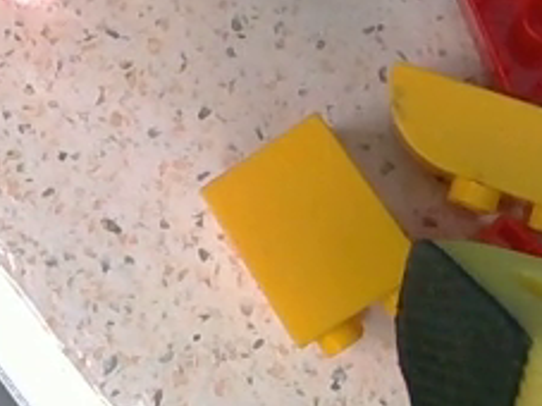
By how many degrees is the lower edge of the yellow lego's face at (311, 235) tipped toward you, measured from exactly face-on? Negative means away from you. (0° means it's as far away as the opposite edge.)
1
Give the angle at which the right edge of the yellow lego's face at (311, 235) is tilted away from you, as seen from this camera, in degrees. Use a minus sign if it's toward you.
-5
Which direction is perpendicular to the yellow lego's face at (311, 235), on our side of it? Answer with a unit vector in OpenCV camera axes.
x=-0.13, y=-0.05, z=-0.99
